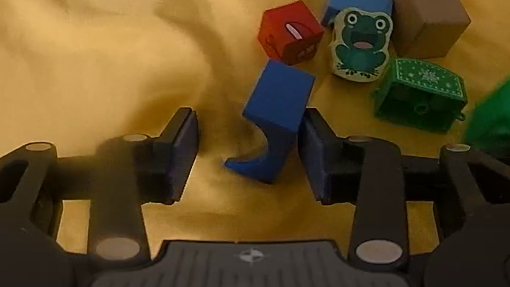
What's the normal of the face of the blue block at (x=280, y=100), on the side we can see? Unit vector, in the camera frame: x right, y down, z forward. x=0.07, y=-0.57, z=-0.82
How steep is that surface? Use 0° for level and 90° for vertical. 11°
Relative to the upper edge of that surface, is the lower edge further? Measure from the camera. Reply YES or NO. NO
